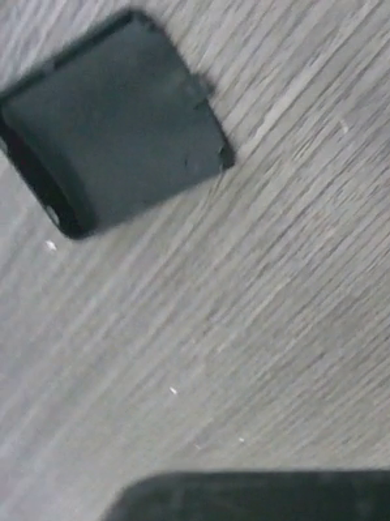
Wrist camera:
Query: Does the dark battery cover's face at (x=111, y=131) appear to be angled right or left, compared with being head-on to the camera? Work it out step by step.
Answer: Normal (right, down, forward): (-0.63, 0.32, -0.71)
Result: left
